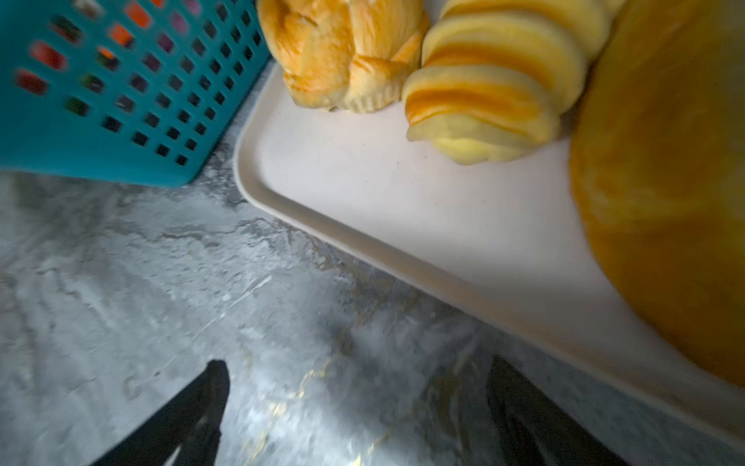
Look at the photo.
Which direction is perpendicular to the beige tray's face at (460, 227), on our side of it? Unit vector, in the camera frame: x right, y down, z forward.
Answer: [-0.23, -0.20, -0.95]
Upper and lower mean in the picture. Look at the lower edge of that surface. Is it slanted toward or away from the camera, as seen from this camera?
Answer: Toward
